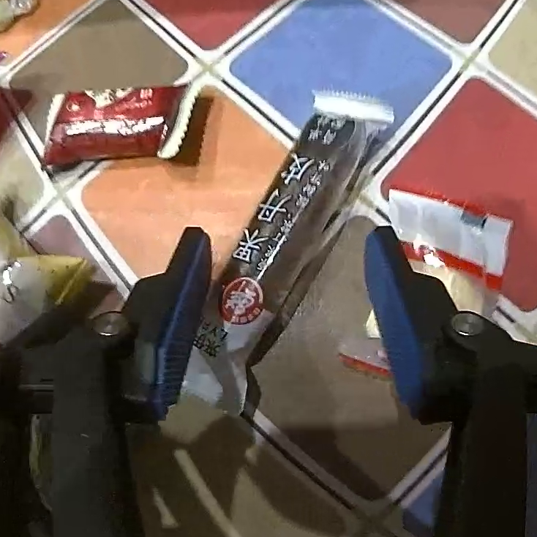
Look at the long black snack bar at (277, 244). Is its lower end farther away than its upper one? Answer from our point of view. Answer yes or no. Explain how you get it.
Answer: Ends: lower (192, 394); upper (359, 91)
Axis, upper to lower (right, down, forward): x=-0.48, y=0.87, z=-0.11
Result: no
